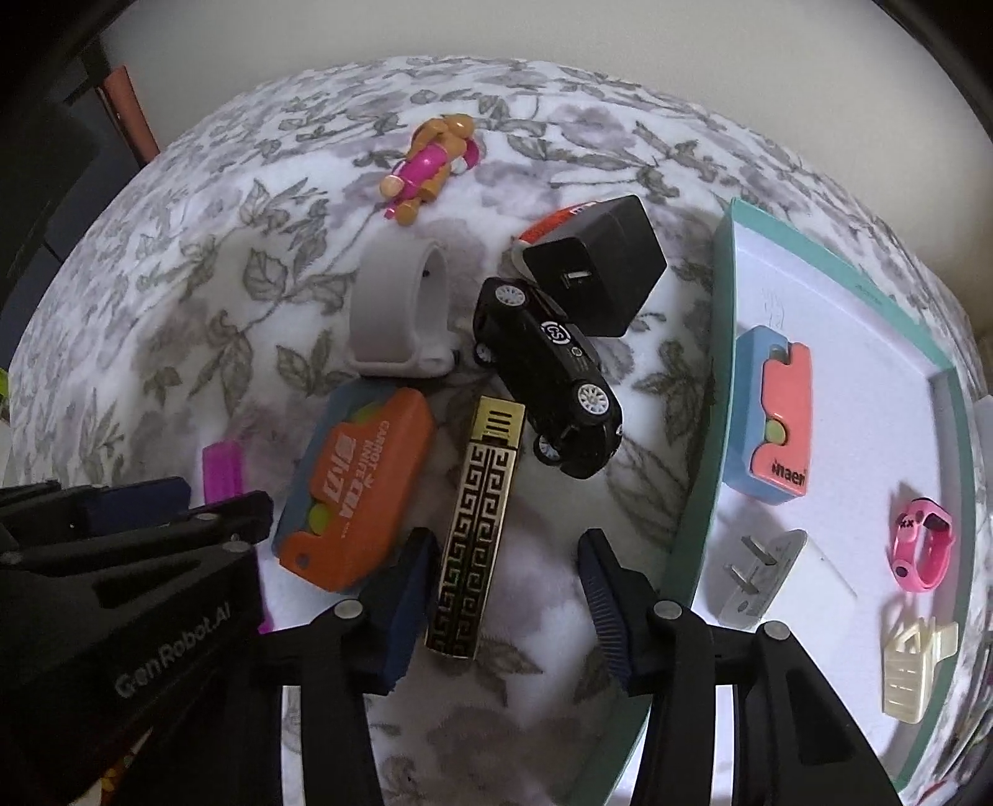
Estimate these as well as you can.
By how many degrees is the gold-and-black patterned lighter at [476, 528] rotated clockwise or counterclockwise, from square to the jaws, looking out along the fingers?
CW by 12 deg

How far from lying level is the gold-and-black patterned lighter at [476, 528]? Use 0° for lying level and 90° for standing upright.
1 deg

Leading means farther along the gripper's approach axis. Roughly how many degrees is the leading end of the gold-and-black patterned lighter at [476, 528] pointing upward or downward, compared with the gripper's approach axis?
Up by 56 deg

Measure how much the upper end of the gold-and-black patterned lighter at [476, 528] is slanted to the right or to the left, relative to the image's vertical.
Right by 11 deg

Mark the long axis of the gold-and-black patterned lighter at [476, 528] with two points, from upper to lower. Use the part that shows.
[502, 399] and [451, 656]

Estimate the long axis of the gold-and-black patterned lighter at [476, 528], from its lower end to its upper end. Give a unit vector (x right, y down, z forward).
x=0.19, y=-0.90, z=0.40

